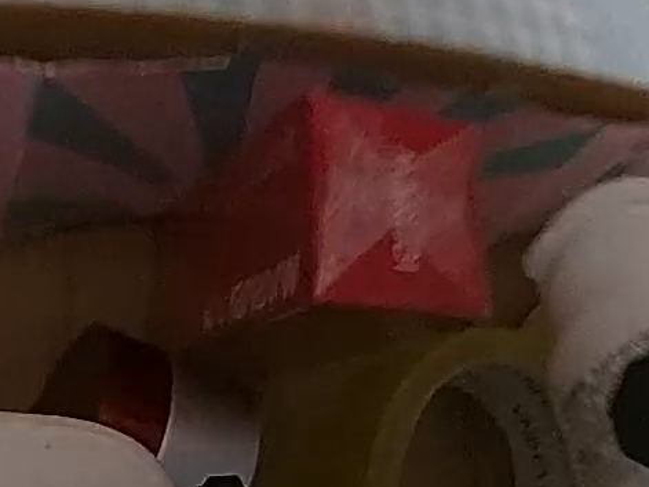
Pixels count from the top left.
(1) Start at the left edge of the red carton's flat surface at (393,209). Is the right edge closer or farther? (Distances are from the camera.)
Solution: Farther
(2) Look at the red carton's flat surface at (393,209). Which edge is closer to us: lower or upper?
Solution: The lower edge
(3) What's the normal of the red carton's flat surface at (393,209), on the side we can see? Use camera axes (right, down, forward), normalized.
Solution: [0.49, -0.24, -0.84]
